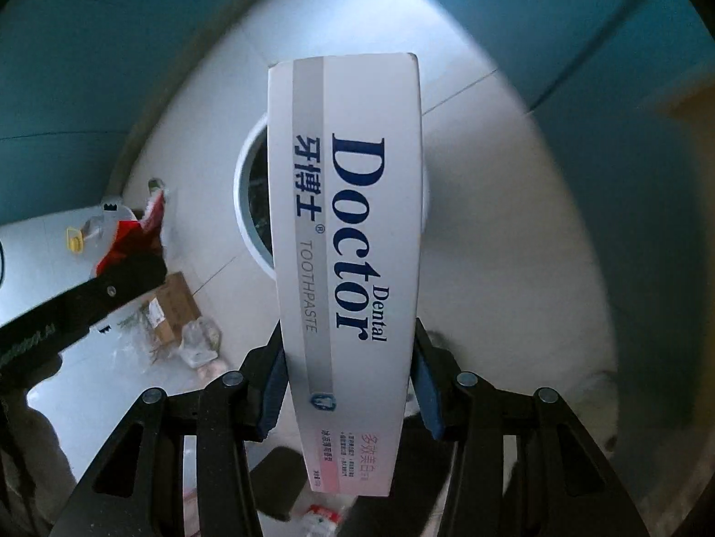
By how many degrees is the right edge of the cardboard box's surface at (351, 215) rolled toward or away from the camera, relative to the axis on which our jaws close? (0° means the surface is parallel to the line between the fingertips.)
8 degrees toward the camera
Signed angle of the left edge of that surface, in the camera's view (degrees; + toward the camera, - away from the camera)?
-7
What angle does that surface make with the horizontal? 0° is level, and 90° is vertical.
13 degrees
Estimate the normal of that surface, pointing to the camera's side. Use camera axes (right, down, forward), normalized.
[-0.11, 0.26, -0.96]
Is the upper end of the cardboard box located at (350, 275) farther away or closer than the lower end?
closer
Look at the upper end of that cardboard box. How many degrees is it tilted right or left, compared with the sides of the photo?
1 degree left
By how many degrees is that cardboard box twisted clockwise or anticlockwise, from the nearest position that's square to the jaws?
2 degrees anticlockwise
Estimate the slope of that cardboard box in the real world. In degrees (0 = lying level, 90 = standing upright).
2 degrees
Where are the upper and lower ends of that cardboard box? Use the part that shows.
(344, 51) and (356, 496)
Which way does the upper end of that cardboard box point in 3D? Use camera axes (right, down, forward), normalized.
[-0.02, -0.96, -0.27]
